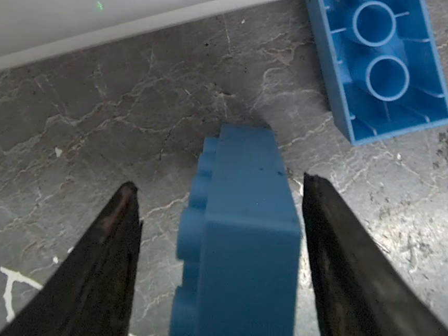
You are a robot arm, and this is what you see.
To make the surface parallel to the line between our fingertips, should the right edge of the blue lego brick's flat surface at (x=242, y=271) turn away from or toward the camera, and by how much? turn it away from the camera by 2 deg
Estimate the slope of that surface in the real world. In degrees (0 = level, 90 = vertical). 2 deg
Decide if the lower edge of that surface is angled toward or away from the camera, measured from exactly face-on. away from the camera
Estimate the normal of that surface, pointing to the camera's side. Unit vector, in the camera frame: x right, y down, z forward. (-0.03, 0.38, -0.92)
